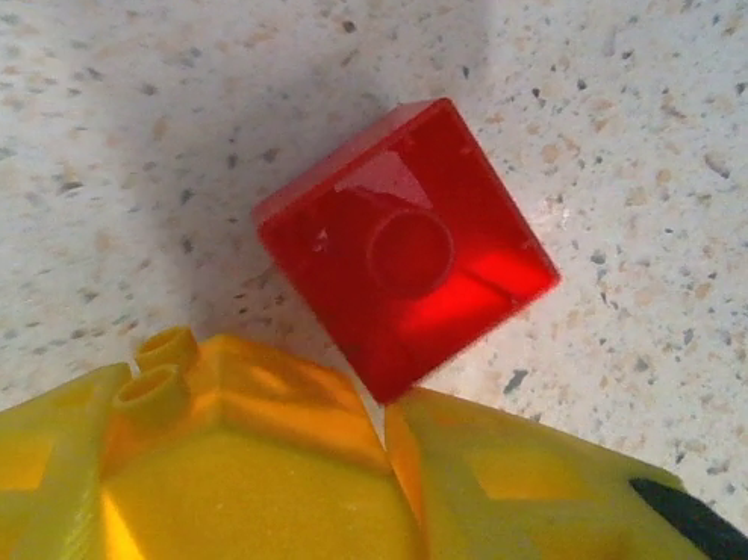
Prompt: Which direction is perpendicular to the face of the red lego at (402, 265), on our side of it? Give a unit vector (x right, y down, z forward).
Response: [0.21, 0.22, -0.95]

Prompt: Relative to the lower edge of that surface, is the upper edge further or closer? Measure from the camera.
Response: Closer.

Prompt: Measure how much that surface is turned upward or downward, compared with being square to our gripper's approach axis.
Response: 22° upward.

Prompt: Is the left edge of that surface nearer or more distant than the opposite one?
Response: Nearer.

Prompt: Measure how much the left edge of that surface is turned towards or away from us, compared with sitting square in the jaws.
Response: 3° towards us.

